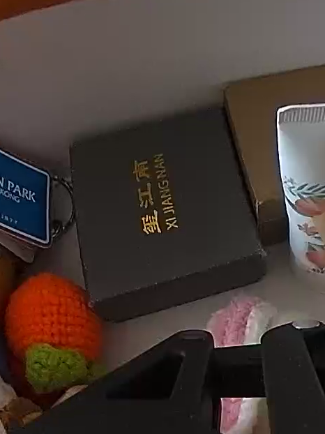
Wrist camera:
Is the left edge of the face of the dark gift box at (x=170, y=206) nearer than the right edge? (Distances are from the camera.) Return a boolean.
false
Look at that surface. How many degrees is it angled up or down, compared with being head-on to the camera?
up by 27 degrees
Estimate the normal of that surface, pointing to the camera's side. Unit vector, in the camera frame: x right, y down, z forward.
[-0.19, -0.42, -0.89]
